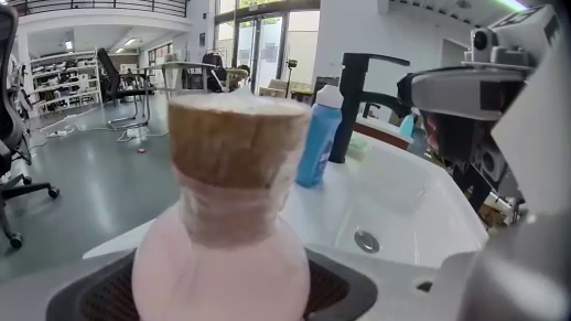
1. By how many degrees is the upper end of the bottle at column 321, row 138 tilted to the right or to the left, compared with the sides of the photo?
to the right by 16 deg
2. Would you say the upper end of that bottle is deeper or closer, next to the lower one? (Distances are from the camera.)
closer
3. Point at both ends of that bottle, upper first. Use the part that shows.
column 334, row 85 and column 305, row 186
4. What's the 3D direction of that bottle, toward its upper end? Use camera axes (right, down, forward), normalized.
(0.23, -0.91, -0.35)
